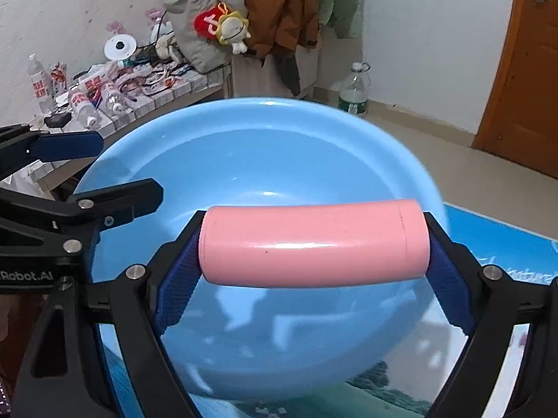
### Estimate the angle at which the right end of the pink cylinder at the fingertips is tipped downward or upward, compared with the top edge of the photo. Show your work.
Ends: right (429, 240); left (198, 243)
Result: upward by 1°

